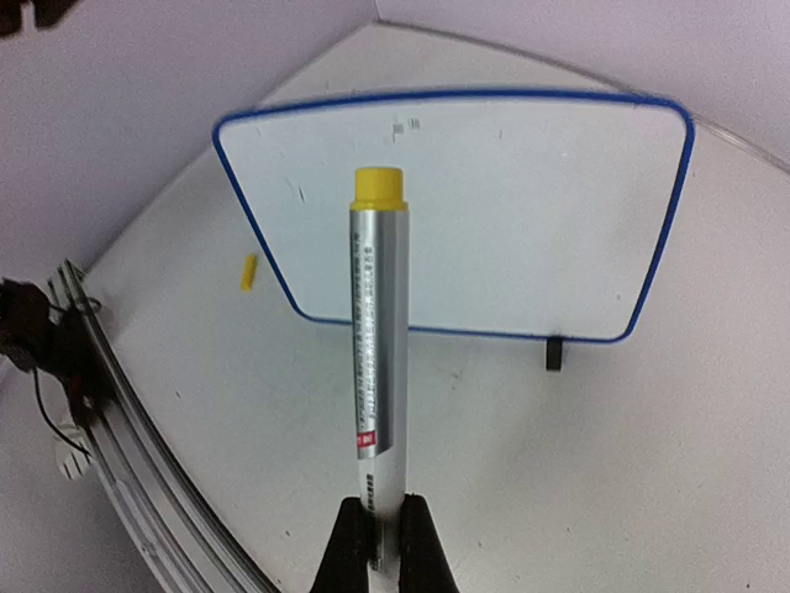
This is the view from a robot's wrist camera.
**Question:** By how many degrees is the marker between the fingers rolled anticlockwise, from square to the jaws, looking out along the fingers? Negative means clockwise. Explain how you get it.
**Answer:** Ends: upper 379,168; lower 386,586
Axis, lower to upper (right, down, forward): x=-0.01, y=-0.98, z=-0.18
Fingers: x=-0.02, y=-0.44, z=0.90
Result: 0

